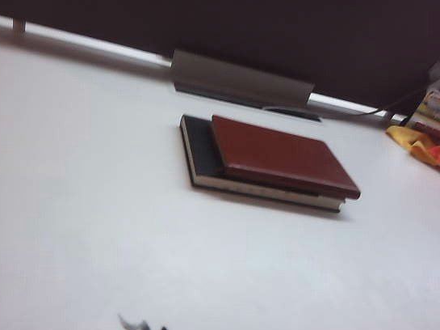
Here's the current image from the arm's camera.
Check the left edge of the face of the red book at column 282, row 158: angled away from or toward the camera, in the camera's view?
toward the camera
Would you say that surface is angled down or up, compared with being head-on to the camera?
up
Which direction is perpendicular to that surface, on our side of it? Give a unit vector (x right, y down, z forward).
[0.35, -0.80, -0.50]
